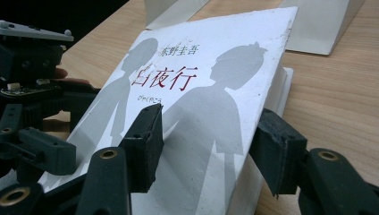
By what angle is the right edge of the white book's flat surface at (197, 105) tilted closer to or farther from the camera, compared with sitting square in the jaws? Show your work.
Normal (right, down, forward): [-0.42, -0.53, -0.74]
Line between the fingertips: [1.00, 0.01, 0.01]
Result: 25° closer
